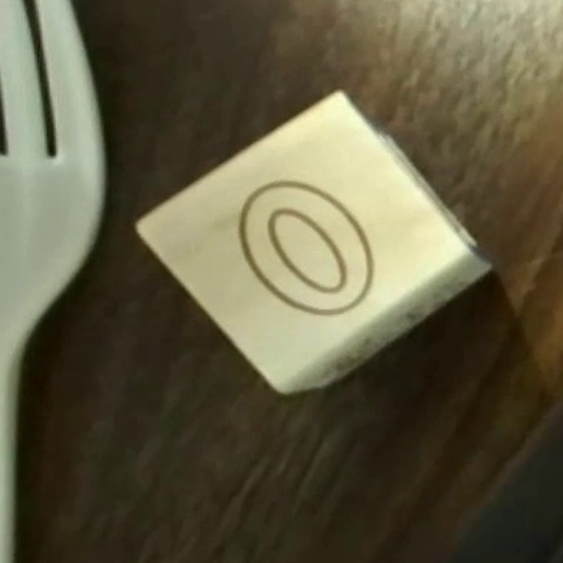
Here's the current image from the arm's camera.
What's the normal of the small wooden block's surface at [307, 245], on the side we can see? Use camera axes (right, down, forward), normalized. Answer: x=-0.27, y=-0.03, z=-0.96
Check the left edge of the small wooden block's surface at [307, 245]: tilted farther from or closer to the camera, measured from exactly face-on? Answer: Farther.
